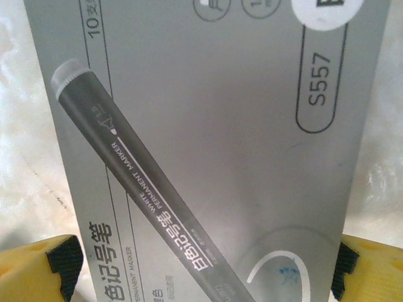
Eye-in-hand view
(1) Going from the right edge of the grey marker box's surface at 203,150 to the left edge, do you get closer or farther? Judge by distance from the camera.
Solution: farther
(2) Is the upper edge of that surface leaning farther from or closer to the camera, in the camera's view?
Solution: closer to the camera
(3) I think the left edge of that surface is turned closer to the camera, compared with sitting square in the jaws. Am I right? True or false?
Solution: false
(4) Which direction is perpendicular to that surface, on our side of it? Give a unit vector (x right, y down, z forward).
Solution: (-0.14, 0.34, -0.93)
